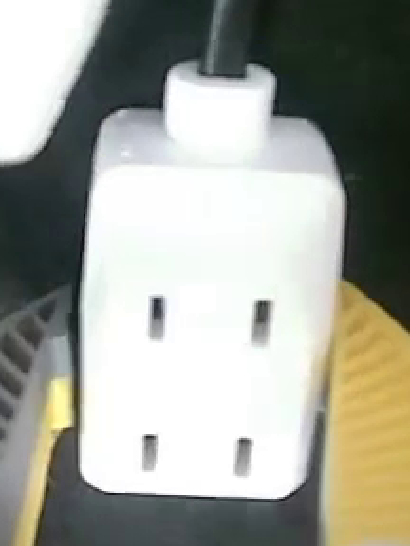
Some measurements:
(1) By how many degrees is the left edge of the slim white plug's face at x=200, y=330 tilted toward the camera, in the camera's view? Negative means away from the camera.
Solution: 3
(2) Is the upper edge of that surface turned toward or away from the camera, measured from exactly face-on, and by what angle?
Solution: 36 degrees toward
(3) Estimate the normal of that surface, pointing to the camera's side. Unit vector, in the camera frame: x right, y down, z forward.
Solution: (0.05, 0.54, -0.84)
